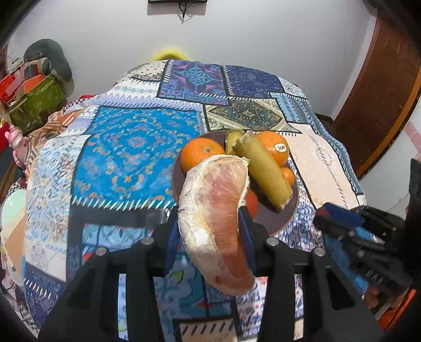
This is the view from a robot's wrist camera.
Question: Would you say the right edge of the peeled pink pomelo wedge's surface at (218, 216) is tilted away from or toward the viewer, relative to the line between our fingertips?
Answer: away

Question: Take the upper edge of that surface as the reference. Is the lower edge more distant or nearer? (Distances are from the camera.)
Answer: nearer

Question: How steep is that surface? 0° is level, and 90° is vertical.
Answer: 12°

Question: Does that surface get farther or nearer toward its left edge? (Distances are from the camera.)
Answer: nearer

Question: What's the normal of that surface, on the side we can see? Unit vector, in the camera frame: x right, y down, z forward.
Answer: [0.29, -0.45, -0.85]

